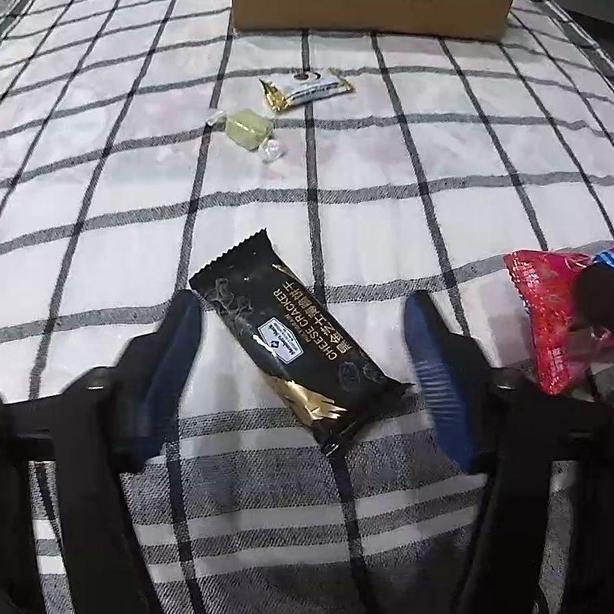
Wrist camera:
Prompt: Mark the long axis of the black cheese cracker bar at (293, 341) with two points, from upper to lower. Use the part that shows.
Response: (222, 250) and (368, 428)

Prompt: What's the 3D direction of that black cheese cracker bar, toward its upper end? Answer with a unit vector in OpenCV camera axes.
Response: [-0.62, -0.73, 0.29]

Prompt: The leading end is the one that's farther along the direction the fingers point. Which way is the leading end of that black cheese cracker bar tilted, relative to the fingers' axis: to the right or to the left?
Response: Left.

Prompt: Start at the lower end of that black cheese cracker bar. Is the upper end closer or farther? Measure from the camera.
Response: Farther.

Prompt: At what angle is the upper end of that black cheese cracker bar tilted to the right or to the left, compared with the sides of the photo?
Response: 39 degrees left.

